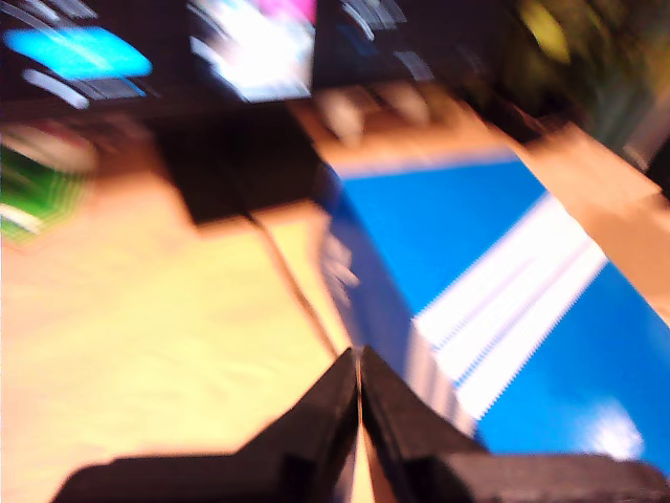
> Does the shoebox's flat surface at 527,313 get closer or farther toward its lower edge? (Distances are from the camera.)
Closer.
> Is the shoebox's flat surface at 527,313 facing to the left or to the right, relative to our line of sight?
Right.
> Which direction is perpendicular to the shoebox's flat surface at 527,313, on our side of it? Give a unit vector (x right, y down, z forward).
[0.16, -0.68, -0.72]
